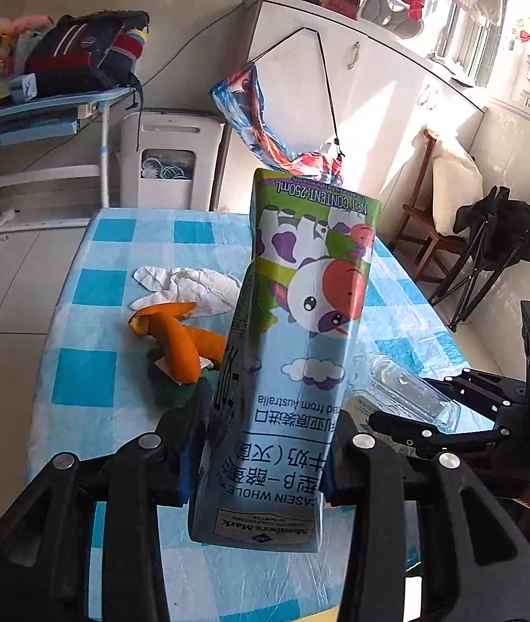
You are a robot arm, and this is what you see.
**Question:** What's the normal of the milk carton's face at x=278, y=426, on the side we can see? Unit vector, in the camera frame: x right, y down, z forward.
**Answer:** [0.05, -0.07, -1.00]

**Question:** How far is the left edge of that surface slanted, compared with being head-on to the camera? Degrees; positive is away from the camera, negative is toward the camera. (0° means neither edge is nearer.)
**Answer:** -6

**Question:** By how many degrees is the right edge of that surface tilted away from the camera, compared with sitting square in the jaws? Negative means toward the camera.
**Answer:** 0

